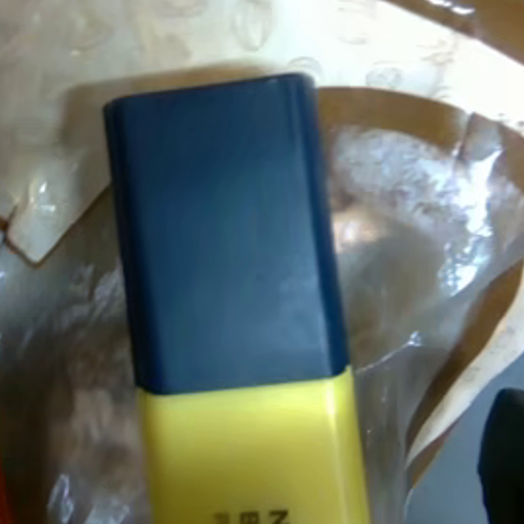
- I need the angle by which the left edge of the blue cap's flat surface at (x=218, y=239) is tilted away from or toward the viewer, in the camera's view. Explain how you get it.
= Normal (right, down, forward): x=0.14, y=0.13, z=-0.98
Result: toward by 4°
